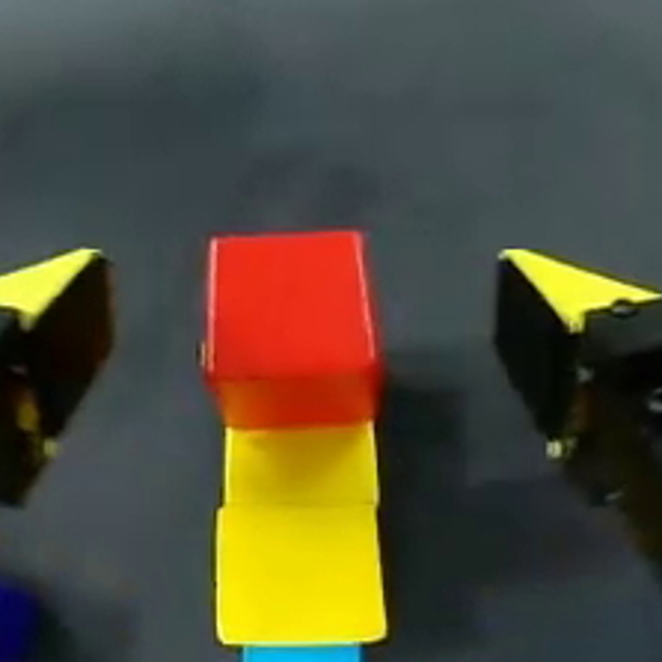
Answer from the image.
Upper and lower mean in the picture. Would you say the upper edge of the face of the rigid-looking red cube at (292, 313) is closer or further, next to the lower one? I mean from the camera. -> Further
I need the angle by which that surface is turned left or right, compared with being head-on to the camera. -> 5° left
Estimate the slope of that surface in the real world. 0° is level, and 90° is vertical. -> 1°
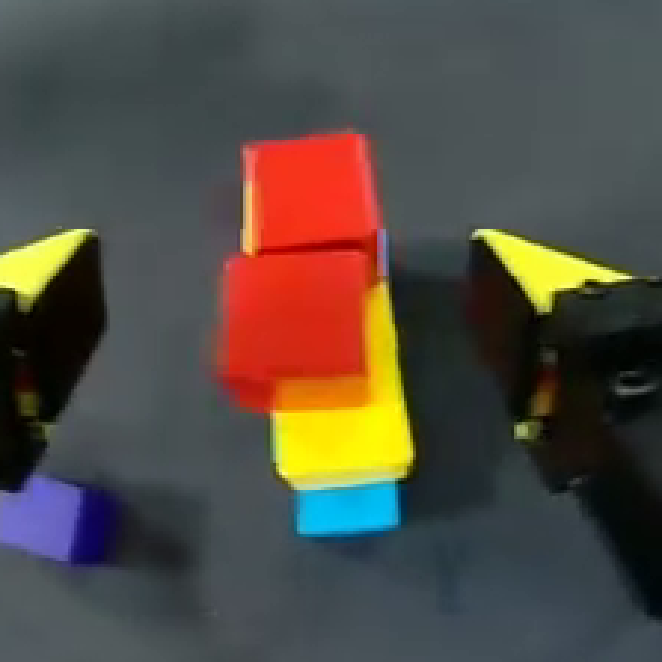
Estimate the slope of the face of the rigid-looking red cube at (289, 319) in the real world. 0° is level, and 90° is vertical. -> 2°
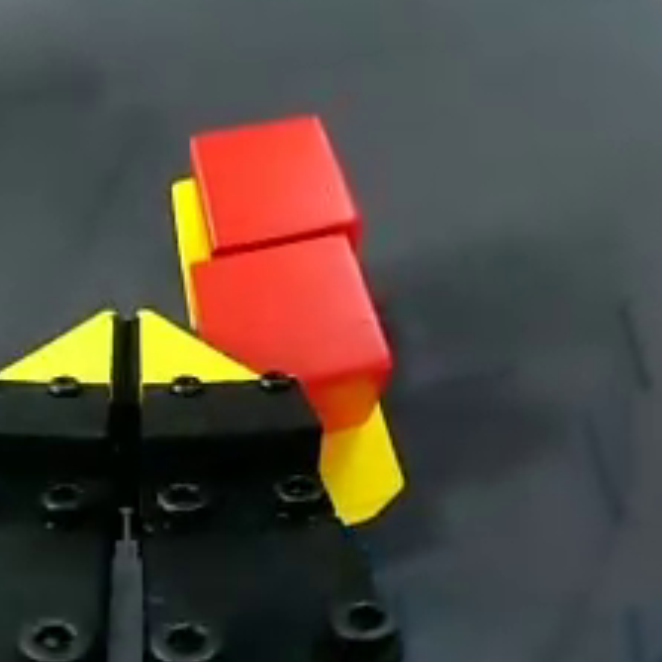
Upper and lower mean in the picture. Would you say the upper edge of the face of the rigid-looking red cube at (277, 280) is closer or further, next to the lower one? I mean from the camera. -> Further
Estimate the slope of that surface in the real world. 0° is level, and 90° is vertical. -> 12°
